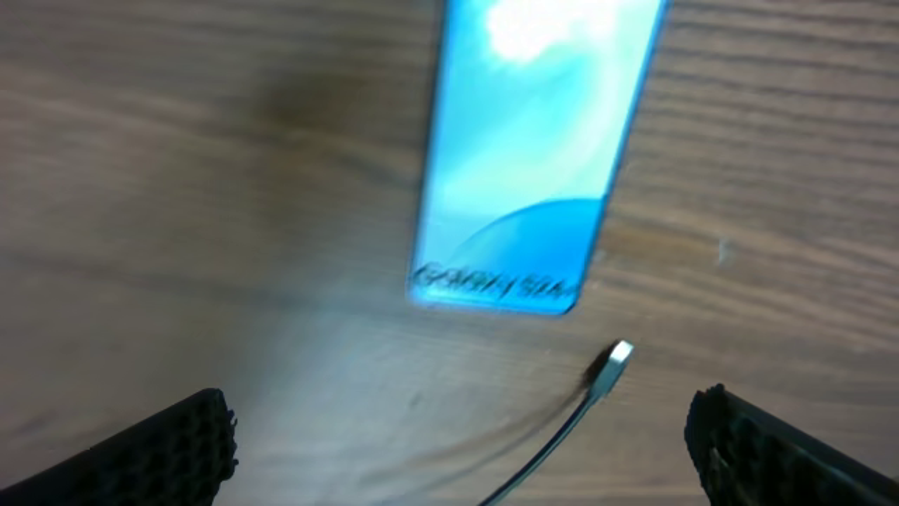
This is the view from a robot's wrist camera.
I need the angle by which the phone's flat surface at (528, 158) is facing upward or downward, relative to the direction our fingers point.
2 degrees upward
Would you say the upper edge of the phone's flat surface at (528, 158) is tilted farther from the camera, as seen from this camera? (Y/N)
N
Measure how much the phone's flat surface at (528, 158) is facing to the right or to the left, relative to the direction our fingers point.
4 degrees to the right
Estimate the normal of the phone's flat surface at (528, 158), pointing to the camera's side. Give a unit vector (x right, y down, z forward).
[0.06, 0.41, -0.91]
